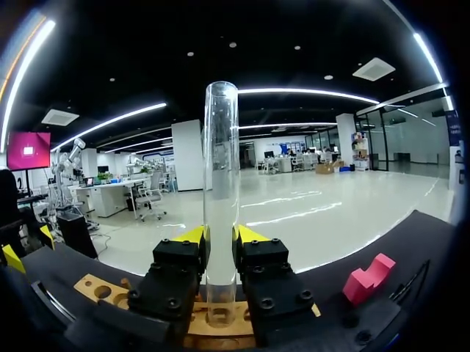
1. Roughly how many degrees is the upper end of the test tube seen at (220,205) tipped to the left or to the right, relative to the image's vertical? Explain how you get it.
Ends: upper (222,81); lower (221,326)
Result: 0 deg
